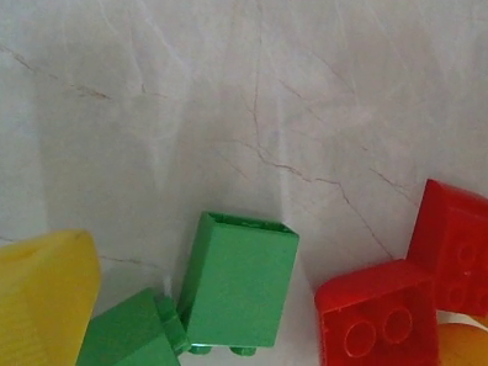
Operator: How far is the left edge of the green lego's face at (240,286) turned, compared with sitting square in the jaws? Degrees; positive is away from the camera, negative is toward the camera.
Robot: -25
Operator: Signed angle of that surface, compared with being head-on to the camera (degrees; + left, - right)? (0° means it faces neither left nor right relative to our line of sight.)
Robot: -20
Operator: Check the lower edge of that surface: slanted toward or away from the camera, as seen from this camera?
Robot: away
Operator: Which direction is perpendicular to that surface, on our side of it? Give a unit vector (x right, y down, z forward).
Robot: x=0.32, y=0.19, z=-0.93
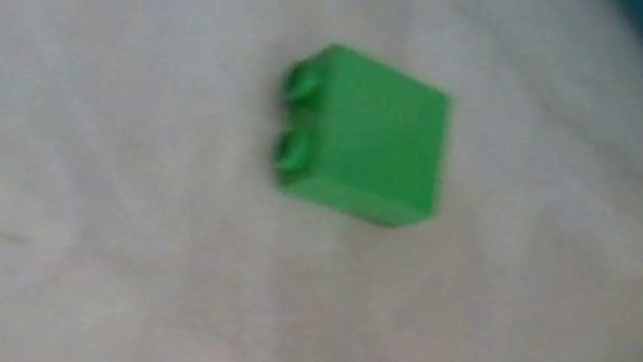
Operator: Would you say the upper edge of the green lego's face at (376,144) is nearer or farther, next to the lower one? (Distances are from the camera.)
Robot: farther
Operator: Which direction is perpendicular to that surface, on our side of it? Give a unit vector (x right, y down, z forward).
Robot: x=0.57, y=-0.20, z=-0.80
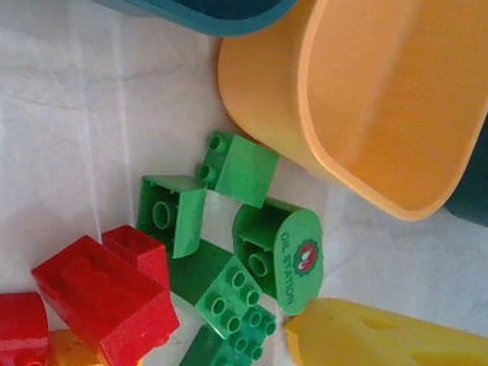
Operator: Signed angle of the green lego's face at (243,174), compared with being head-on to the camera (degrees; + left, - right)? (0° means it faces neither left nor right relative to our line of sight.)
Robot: -46
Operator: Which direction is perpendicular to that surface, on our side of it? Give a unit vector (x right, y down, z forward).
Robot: x=0.70, y=0.24, z=-0.68
